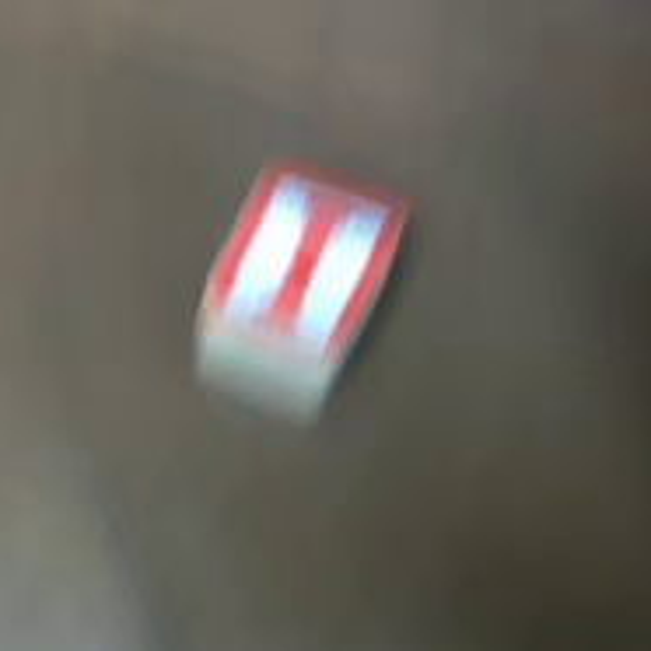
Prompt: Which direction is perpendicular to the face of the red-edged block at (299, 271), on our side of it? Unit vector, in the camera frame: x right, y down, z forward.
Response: x=0.07, y=-0.35, z=-0.94

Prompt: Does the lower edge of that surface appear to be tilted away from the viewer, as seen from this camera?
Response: nope

